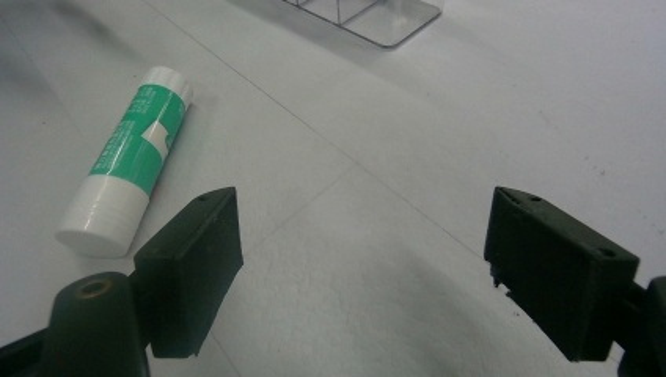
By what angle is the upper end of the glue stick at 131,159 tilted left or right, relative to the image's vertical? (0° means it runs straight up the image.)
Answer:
right by 27 degrees
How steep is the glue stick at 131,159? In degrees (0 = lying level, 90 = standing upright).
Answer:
0 degrees
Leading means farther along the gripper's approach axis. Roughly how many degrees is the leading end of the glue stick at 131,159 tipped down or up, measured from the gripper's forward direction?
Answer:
up by 38 degrees
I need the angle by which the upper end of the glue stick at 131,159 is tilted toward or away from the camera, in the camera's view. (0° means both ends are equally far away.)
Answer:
away from the camera by 32 degrees
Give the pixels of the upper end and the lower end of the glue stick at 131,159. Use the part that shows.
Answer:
176,72 and 82,254
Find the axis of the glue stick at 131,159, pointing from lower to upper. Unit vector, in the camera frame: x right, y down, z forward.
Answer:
x=0.08, y=-0.83, z=0.55
